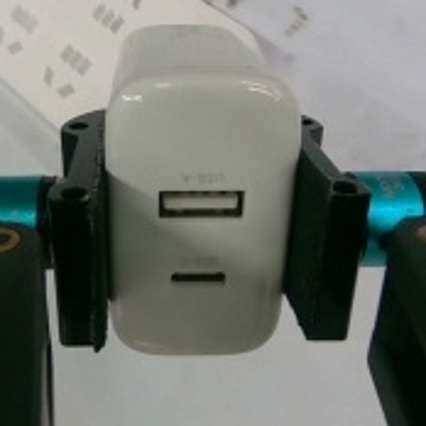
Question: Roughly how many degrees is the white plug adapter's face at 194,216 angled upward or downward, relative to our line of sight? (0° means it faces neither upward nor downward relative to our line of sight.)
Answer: 25 degrees down

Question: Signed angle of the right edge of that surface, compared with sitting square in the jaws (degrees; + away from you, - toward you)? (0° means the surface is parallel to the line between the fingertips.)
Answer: -1

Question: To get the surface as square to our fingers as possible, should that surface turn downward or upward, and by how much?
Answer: 0 degrees

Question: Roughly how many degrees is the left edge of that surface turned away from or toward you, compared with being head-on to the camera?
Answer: 6 degrees toward

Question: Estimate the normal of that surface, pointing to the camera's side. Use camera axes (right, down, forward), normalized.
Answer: (0.12, 0.41, -0.90)

